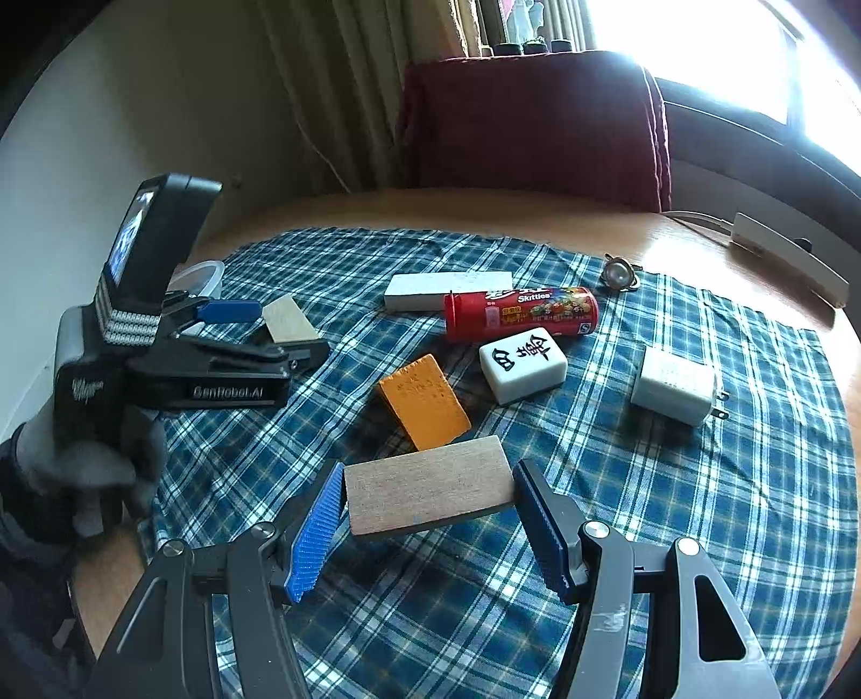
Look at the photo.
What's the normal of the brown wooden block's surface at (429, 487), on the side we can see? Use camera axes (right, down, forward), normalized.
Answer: x=-0.04, y=-0.70, z=-0.71
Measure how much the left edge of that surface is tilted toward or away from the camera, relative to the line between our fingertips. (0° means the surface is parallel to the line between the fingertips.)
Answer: 2 degrees away from the camera
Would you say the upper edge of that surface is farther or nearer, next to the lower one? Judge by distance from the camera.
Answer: farther
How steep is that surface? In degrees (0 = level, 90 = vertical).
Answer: 7 degrees
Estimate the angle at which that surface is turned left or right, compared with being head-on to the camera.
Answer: 3 degrees left
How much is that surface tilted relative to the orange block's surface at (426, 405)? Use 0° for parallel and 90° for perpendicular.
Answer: 37 degrees
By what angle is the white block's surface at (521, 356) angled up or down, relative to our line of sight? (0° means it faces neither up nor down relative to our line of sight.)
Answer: 43 degrees up
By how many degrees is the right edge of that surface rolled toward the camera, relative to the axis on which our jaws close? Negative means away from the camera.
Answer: 11
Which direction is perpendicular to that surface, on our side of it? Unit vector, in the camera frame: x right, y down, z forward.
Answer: x=-0.20, y=-0.69, z=-0.70
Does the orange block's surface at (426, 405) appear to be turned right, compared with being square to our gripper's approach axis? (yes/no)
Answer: yes
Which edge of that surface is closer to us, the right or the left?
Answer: the left edge
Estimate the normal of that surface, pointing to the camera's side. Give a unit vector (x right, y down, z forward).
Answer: x=0.25, y=-0.19, z=-0.95
